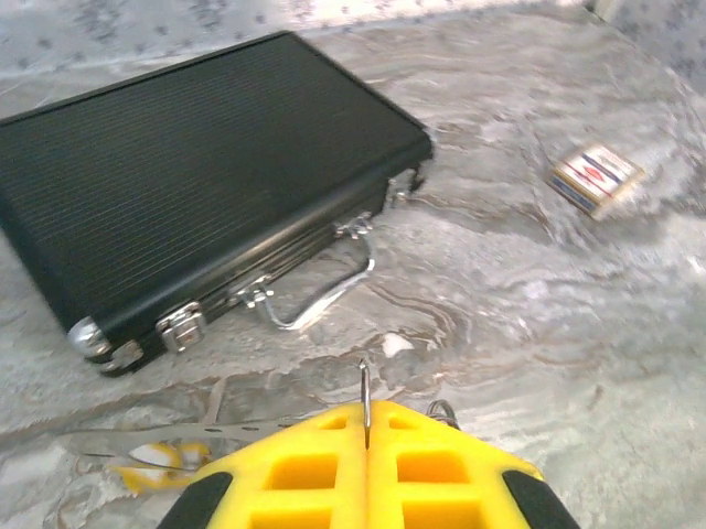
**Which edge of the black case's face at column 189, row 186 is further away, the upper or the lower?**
The upper edge.

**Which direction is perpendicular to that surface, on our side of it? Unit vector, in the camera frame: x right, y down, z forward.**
[0.12, -0.56, -0.82]

